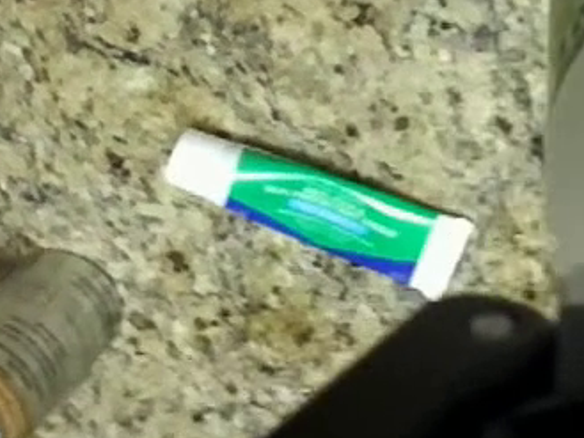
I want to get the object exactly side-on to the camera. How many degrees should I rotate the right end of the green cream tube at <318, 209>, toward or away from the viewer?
turn it toward the viewer by 3°
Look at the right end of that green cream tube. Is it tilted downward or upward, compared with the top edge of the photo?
down
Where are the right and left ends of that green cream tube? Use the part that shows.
<459, 264> and <172, 151>
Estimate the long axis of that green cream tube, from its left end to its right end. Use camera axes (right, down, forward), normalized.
(0.92, 0.38, 0.04)
